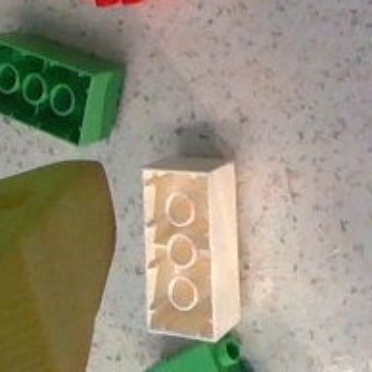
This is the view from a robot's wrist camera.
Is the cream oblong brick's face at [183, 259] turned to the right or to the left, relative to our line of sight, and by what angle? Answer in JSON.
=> {"direction": "left", "degrees": 34}
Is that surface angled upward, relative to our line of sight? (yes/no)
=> No.
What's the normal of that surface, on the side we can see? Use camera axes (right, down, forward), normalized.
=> [-0.53, 0.24, -0.81]
